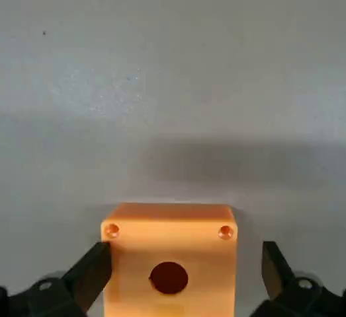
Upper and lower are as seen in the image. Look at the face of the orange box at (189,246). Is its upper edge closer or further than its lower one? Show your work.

Normal (right, down, forward): (-0.09, 0.11, -0.99)
Result: Closer.

